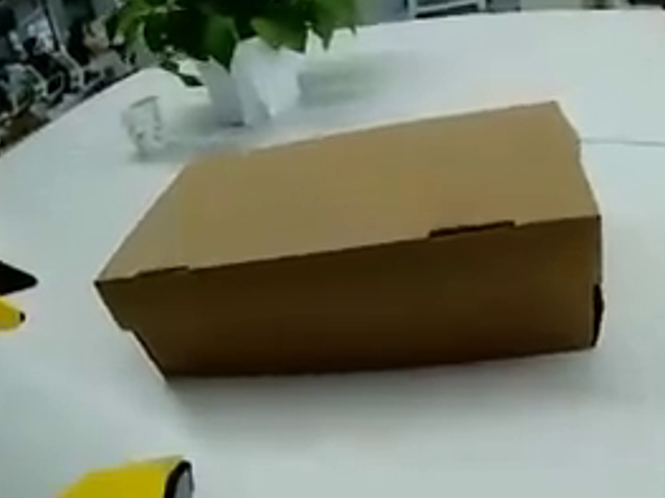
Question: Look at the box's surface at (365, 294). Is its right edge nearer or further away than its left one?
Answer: nearer

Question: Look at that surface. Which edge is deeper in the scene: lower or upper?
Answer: the lower edge

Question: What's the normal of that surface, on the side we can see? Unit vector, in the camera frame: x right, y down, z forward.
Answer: x=-0.21, y=0.61, z=-0.77

